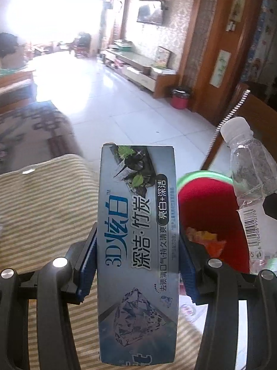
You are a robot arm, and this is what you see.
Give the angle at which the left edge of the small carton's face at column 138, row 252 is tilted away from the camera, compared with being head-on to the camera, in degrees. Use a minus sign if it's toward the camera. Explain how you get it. Normal (right, down, forward): [0.08, -0.33, -0.94]
Result: -4
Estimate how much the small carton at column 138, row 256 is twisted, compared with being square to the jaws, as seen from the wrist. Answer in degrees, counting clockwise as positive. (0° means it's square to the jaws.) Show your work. Ends: upper column 139, row 143; lower column 137, row 366
Axis, lower to upper (right, down, forward): [0.00, -0.94, 0.33]
Fingers: [-0.01, -0.27, 0.96]
Result: 0
